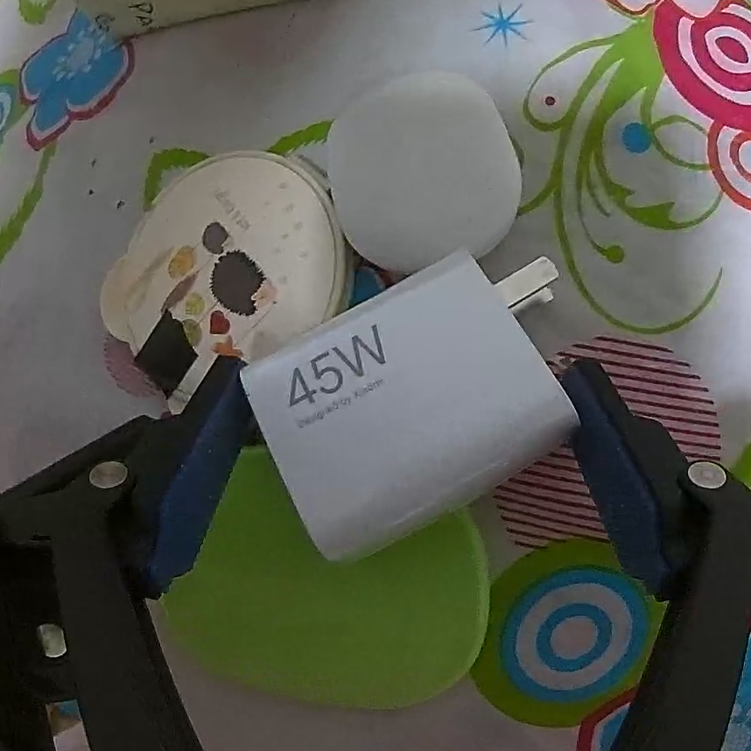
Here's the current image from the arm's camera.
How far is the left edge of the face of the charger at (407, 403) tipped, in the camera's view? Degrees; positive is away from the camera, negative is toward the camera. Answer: 6
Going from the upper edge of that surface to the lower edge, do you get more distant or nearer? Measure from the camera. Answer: Nearer.
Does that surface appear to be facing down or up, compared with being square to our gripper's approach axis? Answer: Up.
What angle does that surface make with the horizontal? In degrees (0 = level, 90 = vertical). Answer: 12 degrees.
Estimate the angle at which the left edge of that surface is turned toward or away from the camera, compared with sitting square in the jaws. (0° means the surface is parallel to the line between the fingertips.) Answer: Away from the camera by 7 degrees.
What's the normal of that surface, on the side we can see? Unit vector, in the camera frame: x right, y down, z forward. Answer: [-0.16, -0.23, -0.96]
